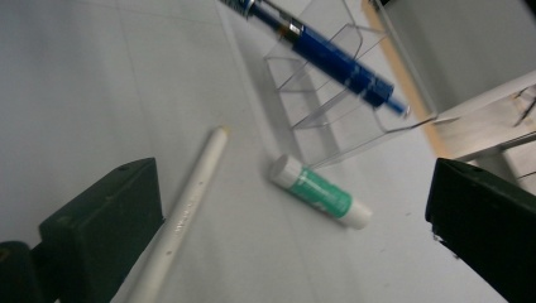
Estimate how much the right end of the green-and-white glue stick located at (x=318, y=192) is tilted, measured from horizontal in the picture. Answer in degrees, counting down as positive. 31
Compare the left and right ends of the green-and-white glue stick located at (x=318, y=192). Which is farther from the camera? right
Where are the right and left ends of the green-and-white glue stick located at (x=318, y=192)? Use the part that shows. (x=367, y=221) and (x=273, y=164)
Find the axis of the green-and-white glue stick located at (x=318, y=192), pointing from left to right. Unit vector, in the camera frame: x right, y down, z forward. (0.81, 0.51, 0.29)
